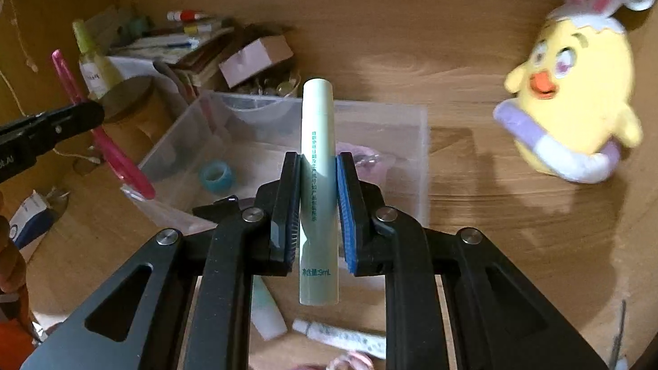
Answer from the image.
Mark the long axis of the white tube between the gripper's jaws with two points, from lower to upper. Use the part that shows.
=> (320,305) and (317,79)
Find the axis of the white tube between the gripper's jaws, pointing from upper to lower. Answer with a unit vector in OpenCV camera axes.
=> (0.03, 0.96, -0.27)
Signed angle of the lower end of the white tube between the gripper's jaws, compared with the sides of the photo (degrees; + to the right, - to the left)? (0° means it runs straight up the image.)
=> 1
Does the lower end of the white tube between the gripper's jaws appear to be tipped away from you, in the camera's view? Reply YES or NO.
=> NO
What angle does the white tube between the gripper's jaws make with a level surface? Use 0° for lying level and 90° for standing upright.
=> 21°
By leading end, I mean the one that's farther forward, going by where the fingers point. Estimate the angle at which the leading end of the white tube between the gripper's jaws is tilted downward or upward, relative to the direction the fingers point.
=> up by 41°
